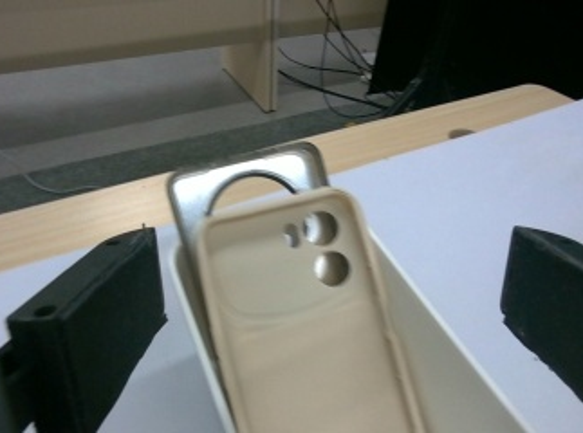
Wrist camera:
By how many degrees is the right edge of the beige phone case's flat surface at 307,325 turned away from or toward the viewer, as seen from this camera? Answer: 15 degrees away
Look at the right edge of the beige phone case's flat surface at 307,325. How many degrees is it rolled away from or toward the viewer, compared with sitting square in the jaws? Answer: 14 degrees away
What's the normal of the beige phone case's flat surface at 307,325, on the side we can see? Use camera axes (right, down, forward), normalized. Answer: [0.22, -0.22, -0.95]
